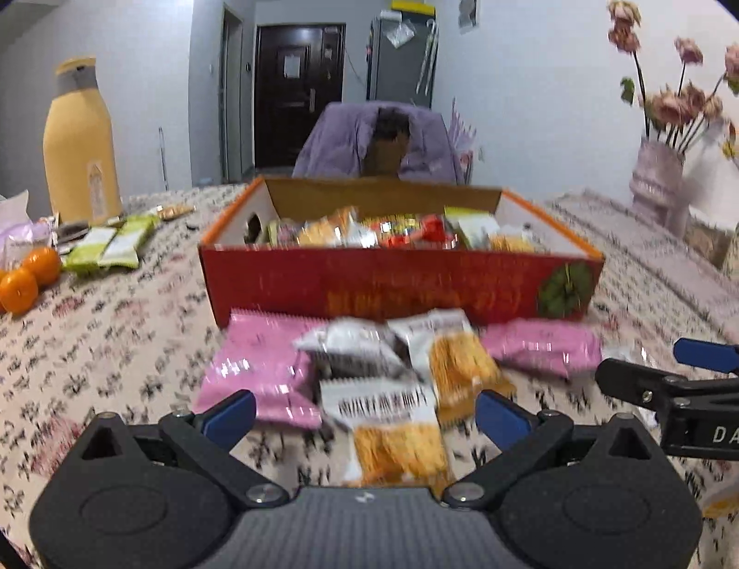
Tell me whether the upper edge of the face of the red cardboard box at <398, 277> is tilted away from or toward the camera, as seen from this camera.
toward
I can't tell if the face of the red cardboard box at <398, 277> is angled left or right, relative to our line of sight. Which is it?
right
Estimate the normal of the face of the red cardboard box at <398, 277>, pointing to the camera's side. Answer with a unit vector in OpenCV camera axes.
[0.09, 0.53, -0.84]
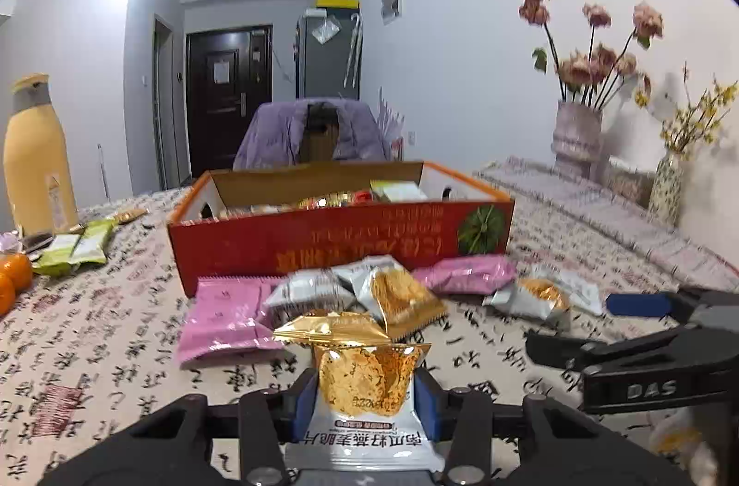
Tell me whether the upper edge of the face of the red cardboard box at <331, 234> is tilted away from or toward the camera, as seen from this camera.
toward
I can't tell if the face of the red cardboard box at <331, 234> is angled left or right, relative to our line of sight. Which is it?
right
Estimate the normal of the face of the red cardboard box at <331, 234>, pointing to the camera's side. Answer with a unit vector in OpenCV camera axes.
[0.28, 0.42, -0.86]
